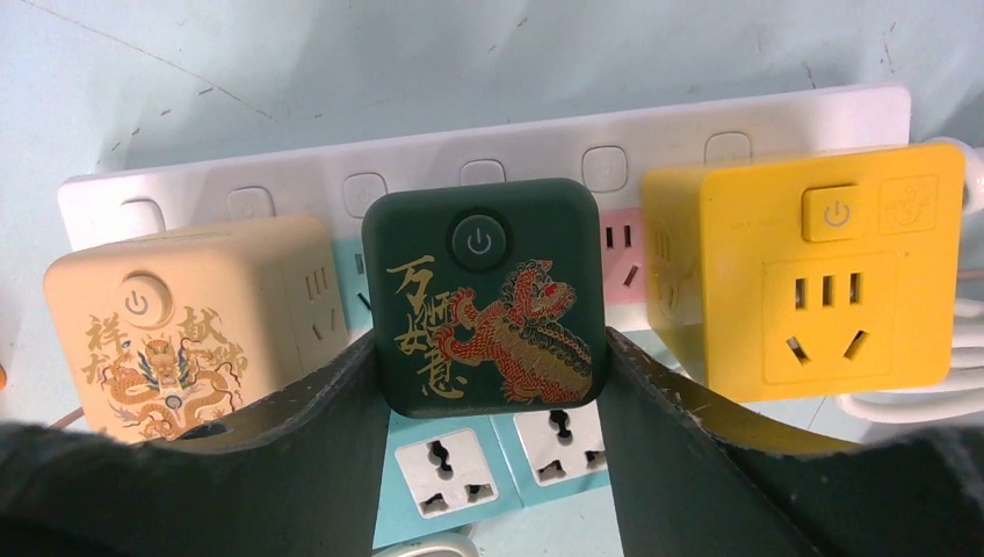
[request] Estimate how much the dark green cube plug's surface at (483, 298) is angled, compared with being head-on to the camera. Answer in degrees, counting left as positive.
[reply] 4
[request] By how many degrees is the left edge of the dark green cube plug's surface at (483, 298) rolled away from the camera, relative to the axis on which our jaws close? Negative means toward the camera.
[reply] 2
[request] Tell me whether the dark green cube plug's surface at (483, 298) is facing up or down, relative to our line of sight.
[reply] down
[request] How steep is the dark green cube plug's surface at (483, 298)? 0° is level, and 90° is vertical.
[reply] 5 deg
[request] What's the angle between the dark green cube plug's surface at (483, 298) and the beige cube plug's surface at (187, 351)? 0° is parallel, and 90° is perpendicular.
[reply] 6 deg
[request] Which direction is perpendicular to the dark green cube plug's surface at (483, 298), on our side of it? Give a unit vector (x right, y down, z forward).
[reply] [-0.04, 0.12, -0.99]
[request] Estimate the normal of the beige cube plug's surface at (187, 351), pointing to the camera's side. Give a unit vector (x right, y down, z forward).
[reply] [-0.05, 0.22, -0.97]
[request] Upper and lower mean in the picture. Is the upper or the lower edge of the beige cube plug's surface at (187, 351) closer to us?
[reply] upper
